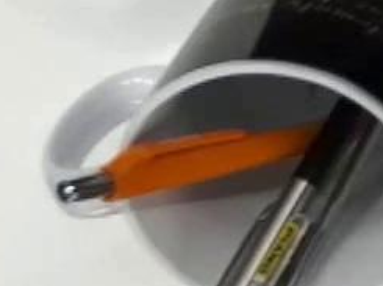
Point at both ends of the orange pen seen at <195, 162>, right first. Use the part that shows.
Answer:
<321, 134> and <57, 193>
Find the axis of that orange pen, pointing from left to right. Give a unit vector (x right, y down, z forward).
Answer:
(0.77, -0.17, 0.61)
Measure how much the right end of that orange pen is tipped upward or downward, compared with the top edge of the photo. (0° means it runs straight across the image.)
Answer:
Up by 12 degrees
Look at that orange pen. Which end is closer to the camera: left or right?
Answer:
Left
